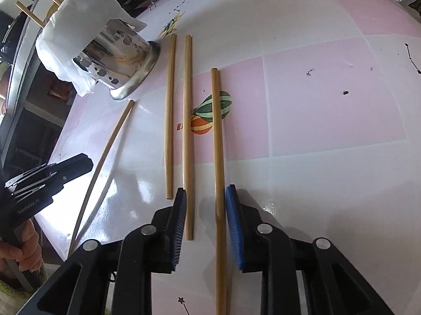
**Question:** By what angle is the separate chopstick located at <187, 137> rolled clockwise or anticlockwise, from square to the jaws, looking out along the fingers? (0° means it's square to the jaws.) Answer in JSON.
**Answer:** {"direction": "anticlockwise", "degrees": 4}

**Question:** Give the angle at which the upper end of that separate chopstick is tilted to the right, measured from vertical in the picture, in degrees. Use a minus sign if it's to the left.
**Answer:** -1

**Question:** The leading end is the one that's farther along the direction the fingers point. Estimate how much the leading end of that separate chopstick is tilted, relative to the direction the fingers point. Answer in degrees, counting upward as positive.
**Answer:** 50

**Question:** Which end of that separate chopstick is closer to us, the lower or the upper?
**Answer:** lower

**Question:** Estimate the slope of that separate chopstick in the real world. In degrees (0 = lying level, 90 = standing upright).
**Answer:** 1°

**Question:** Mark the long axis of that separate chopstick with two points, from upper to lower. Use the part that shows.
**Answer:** <188, 35> and <190, 240>

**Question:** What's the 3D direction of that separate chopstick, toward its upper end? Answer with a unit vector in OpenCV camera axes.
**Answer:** [-0.06, -0.93, 0.37]

